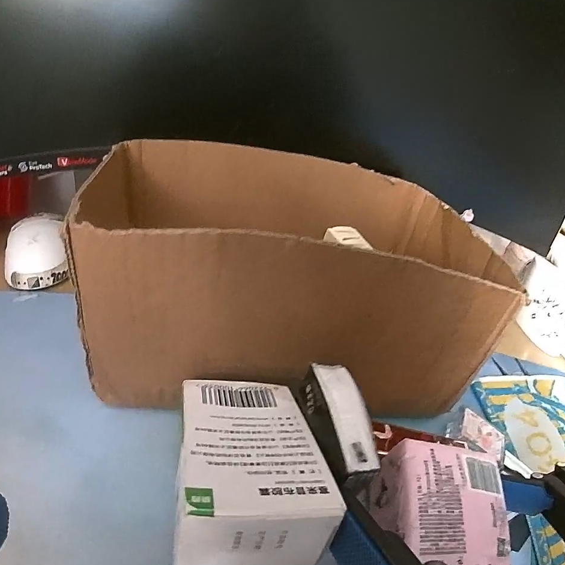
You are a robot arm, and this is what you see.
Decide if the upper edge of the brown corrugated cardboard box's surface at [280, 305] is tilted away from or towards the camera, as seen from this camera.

towards

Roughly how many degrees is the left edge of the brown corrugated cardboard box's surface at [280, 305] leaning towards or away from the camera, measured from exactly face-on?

towards by 9°

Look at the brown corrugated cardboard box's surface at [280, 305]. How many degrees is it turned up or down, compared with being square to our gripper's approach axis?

down by 36°

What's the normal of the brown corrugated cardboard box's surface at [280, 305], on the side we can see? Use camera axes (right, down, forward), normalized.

[0.14, 0.58, -0.80]

